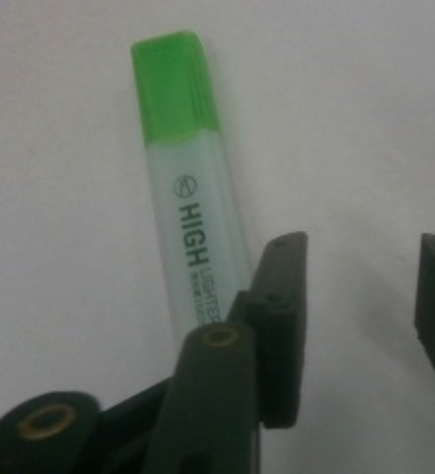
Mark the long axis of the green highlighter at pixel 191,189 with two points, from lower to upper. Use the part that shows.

219,331 and 160,33

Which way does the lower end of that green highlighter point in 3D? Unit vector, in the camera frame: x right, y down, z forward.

(0.19, 0.95, -0.23)

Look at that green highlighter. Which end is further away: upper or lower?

the upper end

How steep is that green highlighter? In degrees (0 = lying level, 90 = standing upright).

2°

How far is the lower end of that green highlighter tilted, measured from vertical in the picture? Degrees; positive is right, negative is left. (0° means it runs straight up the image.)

11

